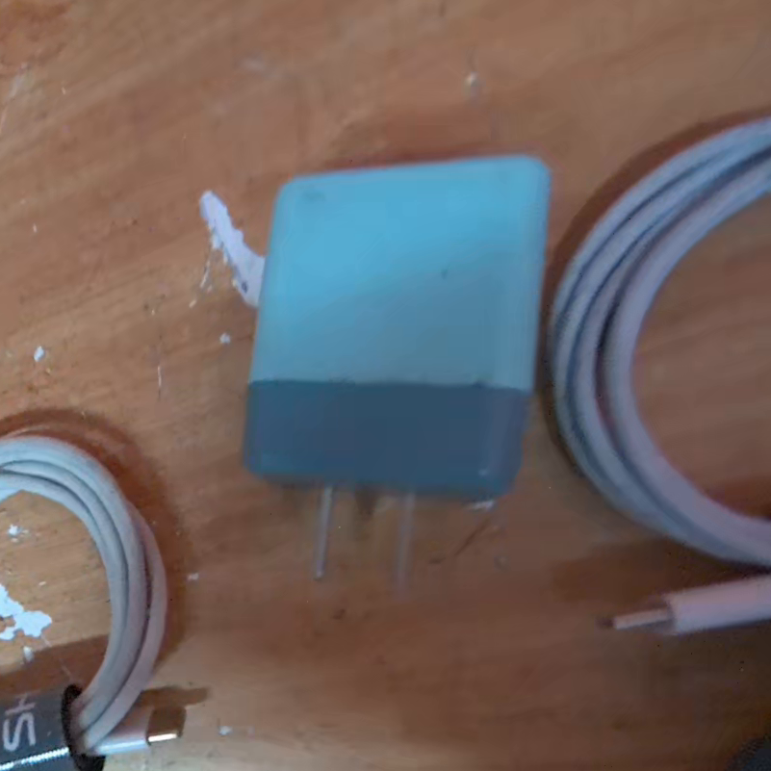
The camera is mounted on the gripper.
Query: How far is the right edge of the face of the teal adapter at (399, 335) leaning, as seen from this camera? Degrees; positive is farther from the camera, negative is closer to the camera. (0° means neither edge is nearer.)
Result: -2
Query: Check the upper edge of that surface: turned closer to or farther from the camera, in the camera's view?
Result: Farther from the camera.
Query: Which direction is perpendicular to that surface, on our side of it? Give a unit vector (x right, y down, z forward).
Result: [-0.04, -0.22, -0.97]
